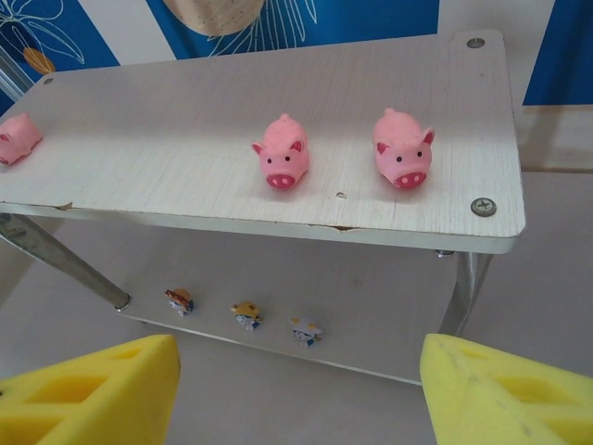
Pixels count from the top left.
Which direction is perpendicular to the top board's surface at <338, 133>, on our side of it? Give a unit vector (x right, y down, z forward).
(-0.23, -0.58, -0.78)
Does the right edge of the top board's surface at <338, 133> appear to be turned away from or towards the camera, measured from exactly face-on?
towards the camera
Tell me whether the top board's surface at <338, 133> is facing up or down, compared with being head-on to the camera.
up
